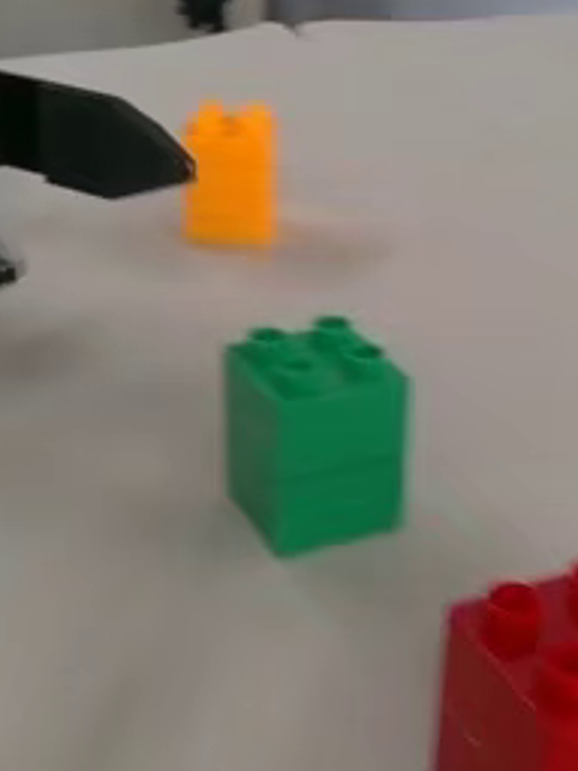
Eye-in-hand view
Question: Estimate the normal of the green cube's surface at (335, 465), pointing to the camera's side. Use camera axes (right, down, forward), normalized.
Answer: (0.38, 0.39, -0.84)

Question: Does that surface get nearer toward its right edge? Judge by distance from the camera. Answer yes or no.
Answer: No

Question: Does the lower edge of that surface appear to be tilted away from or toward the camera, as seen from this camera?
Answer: Away

